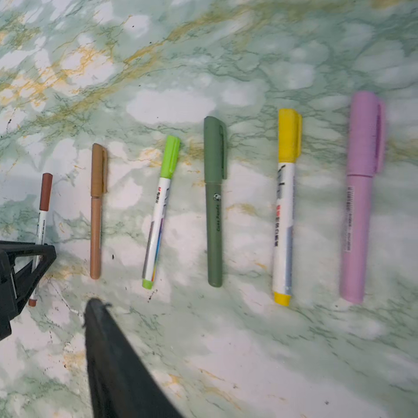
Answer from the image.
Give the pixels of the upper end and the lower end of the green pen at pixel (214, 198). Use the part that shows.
(214, 115) and (214, 286)
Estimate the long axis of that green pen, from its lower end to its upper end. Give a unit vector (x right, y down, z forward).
[0.05, -1.00, 0.06]
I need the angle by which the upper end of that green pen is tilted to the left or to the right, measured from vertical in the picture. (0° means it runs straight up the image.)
0 deg
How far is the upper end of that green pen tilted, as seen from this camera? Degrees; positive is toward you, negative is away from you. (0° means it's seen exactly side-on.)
-5
